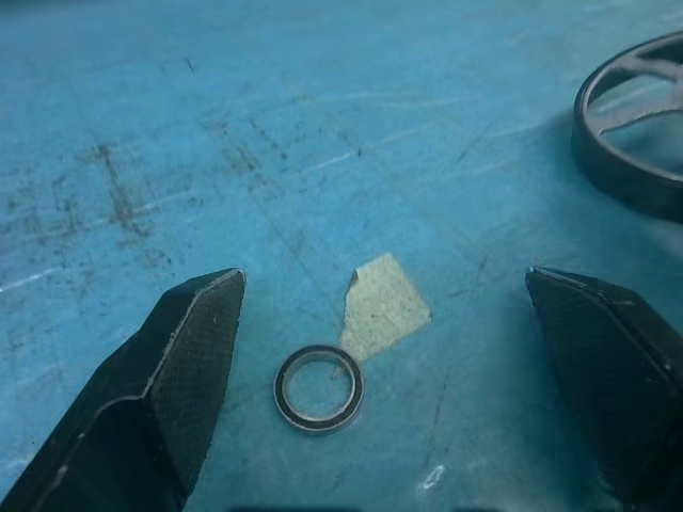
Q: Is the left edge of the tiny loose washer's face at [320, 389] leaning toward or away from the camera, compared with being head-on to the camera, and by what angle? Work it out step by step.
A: Normal (right, down, forward): [-0.05, -0.66, -0.75]
Result: Away from the camera by 6 deg.
